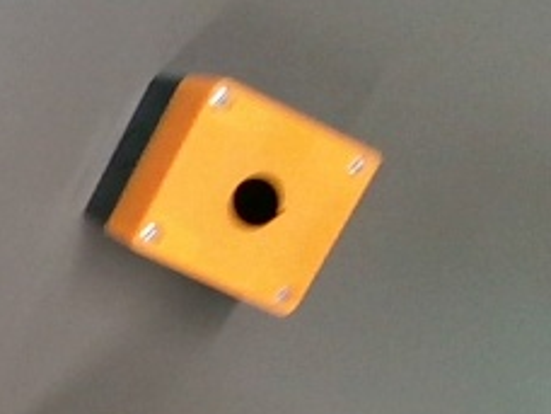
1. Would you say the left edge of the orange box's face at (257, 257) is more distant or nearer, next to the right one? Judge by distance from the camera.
nearer
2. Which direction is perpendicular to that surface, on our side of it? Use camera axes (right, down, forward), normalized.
x=0.47, y=0.18, z=-0.86
